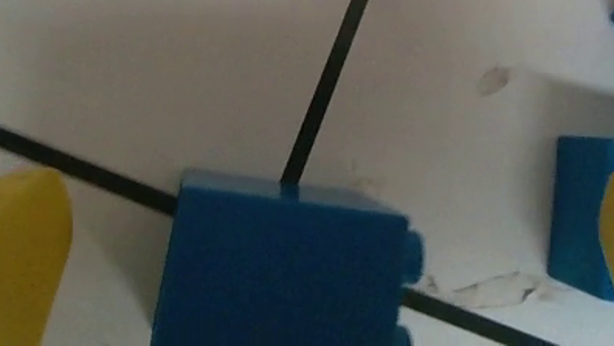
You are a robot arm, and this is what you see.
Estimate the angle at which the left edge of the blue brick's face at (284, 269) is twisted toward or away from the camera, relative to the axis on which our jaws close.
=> toward the camera by 10 deg
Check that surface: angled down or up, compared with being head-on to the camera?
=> down
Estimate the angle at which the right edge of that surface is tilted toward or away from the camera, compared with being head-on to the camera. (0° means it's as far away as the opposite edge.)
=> away from the camera by 6 deg
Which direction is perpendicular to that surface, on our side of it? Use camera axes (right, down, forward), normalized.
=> [0.14, 0.13, -0.98]
